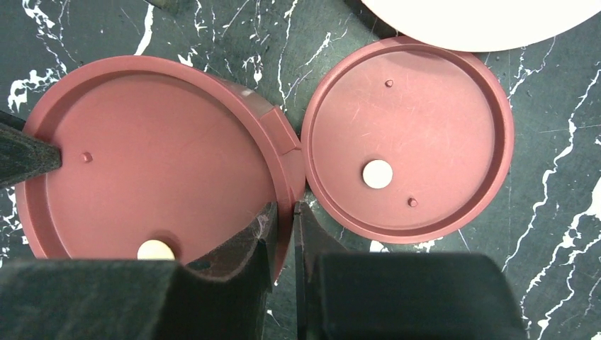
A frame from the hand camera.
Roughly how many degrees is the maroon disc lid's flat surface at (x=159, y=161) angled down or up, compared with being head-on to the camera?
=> down by 11°
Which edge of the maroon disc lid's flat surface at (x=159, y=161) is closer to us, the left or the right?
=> the right edge
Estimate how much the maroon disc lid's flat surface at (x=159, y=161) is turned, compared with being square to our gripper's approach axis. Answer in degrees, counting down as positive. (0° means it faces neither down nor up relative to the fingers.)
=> -39
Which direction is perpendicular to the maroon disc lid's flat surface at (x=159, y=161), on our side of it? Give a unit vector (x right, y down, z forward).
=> (-0.14, 0.18, -0.97)
